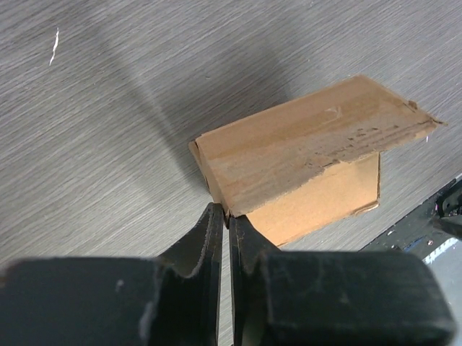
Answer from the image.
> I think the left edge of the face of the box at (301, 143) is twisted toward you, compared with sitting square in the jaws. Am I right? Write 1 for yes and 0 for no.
0
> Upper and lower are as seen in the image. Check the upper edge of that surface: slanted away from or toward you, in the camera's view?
Away
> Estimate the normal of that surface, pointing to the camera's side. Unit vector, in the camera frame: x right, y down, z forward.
[-0.19, -0.67, -0.71]
